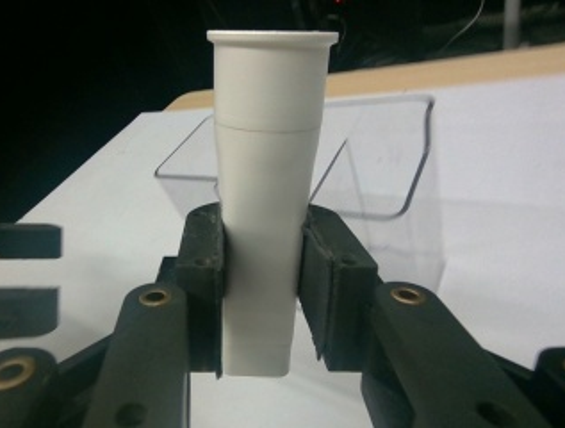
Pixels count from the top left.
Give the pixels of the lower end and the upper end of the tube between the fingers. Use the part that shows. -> (253, 376) and (271, 30)
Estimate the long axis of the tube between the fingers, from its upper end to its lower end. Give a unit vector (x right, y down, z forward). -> (-0.07, 0.89, 0.45)
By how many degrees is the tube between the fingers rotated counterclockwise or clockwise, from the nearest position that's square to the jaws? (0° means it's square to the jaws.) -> 0 deg
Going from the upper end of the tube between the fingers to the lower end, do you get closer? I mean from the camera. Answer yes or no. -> no
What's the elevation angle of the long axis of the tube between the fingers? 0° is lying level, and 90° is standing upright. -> 64 deg
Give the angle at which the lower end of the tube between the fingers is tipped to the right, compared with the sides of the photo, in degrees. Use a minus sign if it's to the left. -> -3
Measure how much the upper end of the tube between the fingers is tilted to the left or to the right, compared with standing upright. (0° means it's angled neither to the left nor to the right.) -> 25 deg right
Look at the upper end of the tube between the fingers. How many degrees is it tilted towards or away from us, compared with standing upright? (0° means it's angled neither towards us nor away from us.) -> 7 deg away
